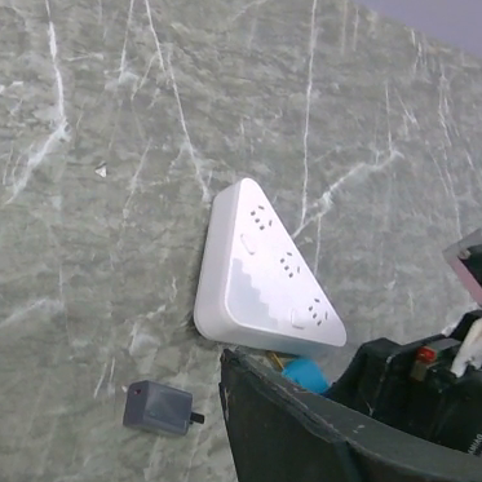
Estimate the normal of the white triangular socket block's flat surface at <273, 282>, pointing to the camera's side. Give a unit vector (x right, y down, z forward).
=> [0.73, -0.41, -0.55]
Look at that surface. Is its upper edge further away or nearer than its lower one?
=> Further away.
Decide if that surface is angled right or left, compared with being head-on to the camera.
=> Right.
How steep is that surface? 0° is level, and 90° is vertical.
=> 11°.
